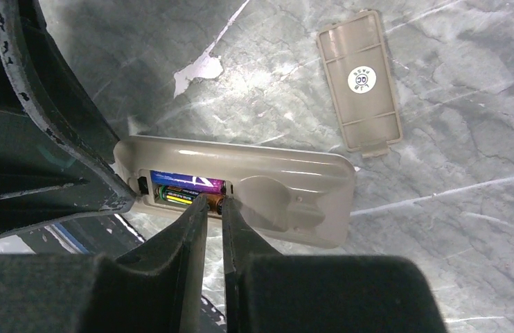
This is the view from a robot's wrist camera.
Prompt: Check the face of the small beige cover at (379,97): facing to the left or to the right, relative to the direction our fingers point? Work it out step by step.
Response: Normal (right, down, forward): [-0.26, 0.41, -0.88]
Fingers: [-0.06, -0.77, 0.64]
Result: Left.

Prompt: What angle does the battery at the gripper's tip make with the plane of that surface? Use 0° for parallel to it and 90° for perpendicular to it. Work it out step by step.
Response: Ends: right (226,188); left (149,175)
Axis, left to right (right, down, forward): [0.96, 0.13, -0.24]
Other normal: [-0.26, 0.41, -0.88]
Result: 1°.

